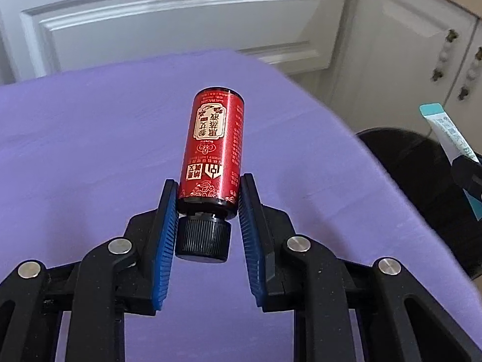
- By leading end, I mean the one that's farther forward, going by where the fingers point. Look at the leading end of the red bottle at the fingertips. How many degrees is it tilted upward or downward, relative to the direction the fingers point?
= 47° up
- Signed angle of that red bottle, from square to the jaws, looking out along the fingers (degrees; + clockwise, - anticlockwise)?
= 7
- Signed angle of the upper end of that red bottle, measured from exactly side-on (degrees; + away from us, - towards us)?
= 17
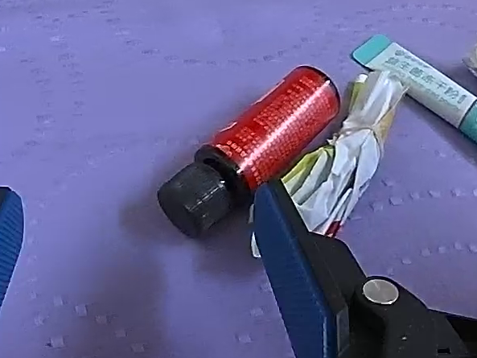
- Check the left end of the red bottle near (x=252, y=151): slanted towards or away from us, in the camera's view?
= towards
